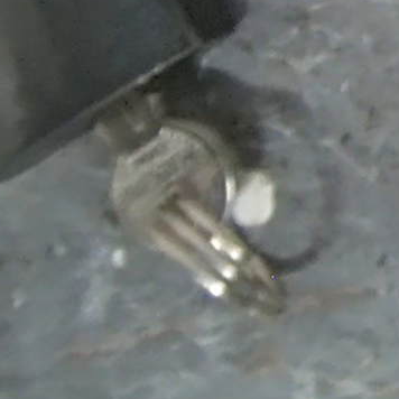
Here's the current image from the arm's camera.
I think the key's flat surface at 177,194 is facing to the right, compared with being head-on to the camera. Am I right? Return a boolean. False
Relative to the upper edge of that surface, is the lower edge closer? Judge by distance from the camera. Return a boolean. False
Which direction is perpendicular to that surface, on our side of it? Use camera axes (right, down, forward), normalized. [-0.40, 0.60, -0.69]
